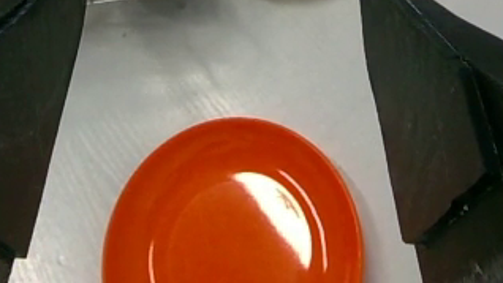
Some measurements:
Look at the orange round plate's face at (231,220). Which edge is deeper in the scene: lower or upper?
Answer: Upper
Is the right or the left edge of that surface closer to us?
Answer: Right
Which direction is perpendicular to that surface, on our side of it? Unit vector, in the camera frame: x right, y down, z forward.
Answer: (-0.13, -0.37, -0.92)
